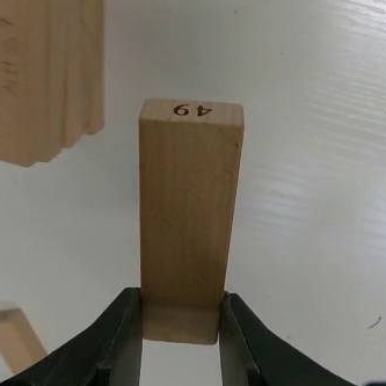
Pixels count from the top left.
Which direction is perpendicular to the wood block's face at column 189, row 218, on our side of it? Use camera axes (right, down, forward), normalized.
[-0.09, 0.48, -0.87]

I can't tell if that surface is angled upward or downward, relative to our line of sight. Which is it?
downward

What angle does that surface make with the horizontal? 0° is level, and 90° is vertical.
7 degrees

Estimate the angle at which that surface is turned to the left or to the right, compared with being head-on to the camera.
6 degrees to the left

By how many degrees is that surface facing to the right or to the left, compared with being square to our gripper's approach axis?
6 degrees to the left

